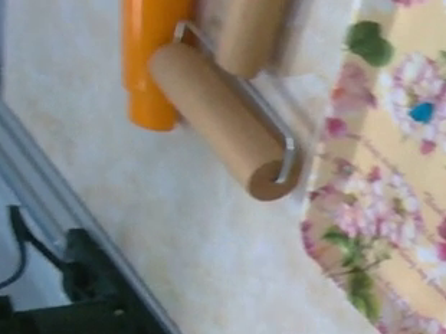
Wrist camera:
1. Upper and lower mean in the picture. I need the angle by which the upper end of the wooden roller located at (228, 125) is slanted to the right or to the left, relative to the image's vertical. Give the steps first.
Ends: upper (164, 45); lower (284, 195)
Result: To the left by 39°.
